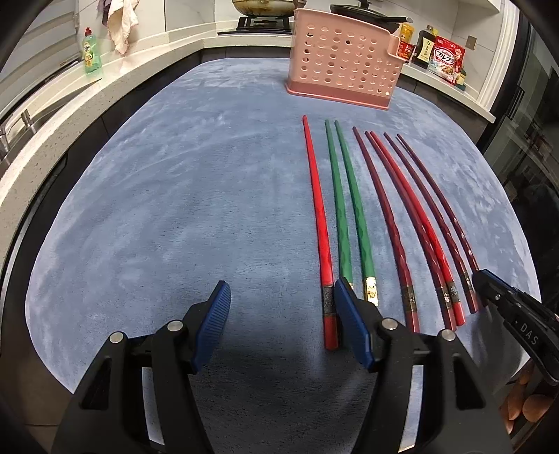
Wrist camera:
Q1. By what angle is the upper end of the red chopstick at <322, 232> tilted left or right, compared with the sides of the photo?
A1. Left by 7 deg.

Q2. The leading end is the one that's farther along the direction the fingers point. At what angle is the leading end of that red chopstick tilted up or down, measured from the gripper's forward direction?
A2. Up by 42 deg.

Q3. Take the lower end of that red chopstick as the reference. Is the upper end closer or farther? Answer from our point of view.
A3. Farther.

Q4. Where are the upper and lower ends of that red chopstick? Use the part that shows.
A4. <304, 115> and <331, 349>

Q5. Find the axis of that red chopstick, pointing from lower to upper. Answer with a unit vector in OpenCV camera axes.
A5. (0.00, -0.84, 0.54)

